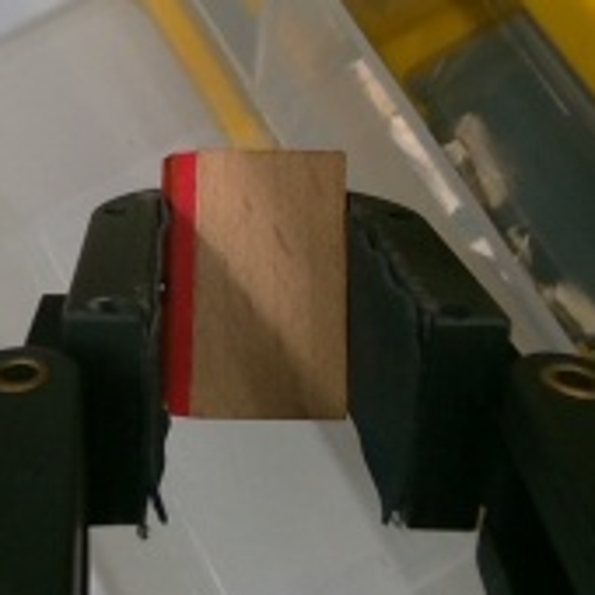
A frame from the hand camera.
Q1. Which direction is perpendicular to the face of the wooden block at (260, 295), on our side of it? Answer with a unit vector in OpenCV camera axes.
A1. (0.11, -0.05, -0.99)

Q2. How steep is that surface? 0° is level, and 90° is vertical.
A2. 6 degrees

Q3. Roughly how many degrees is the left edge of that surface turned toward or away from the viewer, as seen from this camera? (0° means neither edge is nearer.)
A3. 4 degrees toward

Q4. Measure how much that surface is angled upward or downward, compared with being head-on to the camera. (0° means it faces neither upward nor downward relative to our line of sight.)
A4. 3 degrees up

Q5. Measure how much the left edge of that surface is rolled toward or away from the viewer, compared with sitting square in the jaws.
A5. 3 degrees away

